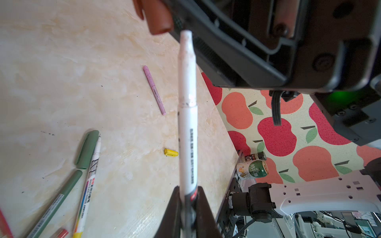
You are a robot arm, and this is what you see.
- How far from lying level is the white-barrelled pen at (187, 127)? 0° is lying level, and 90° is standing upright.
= 28 degrees
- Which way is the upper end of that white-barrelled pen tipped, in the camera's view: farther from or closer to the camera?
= closer to the camera
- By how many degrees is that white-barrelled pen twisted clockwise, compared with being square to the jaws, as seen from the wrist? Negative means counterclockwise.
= -1
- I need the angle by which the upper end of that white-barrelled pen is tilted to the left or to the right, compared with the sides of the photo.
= 1 degree to the left
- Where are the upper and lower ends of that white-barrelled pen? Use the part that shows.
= (186, 29) and (188, 237)
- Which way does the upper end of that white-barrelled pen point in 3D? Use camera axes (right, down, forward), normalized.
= x=-0.01, y=-0.97, z=-0.25
